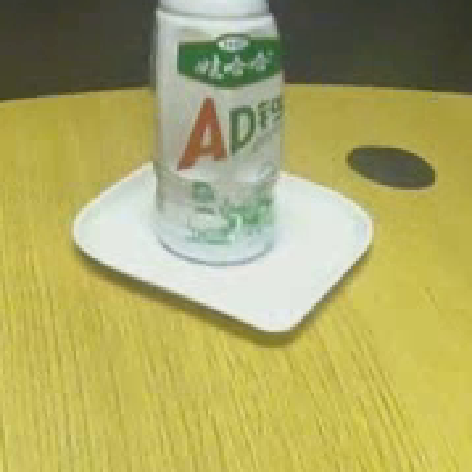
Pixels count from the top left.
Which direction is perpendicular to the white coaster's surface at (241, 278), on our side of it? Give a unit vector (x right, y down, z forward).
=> x=0.03, y=-0.79, z=-0.61
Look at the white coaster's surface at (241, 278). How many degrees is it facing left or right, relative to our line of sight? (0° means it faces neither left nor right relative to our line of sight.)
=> Right by 3°.
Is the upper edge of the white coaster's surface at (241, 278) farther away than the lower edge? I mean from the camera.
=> Yes.
